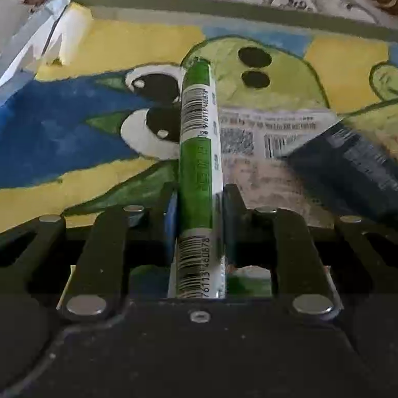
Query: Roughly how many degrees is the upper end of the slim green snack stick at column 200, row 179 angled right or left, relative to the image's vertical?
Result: 0 degrees
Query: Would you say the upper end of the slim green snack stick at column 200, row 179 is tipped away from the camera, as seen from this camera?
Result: yep
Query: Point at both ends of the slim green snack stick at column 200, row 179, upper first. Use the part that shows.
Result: column 200, row 59 and column 200, row 298
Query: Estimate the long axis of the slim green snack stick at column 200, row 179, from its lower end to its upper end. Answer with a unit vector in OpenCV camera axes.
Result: (0.00, -0.82, 0.57)
